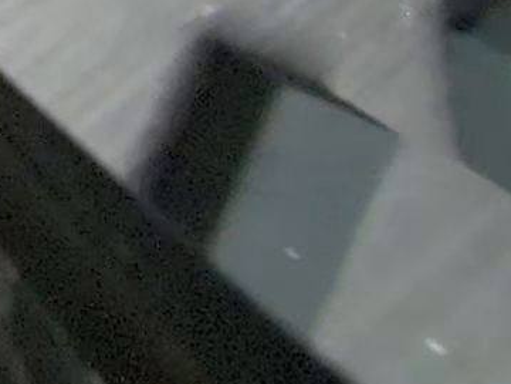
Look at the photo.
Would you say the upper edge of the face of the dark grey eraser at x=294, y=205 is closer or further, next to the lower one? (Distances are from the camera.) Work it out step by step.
Normal (right, down, forward): [0.68, 0.50, -0.54]
Result: Closer

